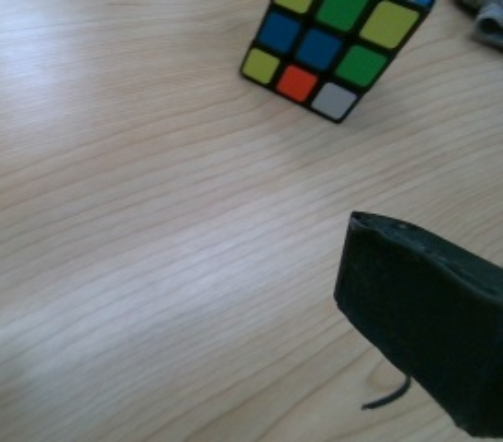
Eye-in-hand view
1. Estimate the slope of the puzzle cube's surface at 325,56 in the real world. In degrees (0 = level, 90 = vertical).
82°
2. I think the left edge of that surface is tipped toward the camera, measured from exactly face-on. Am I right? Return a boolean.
false
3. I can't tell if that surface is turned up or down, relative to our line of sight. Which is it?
down
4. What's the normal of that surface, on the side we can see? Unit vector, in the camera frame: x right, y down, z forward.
x=-0.33, y=0.58, z=-0.75
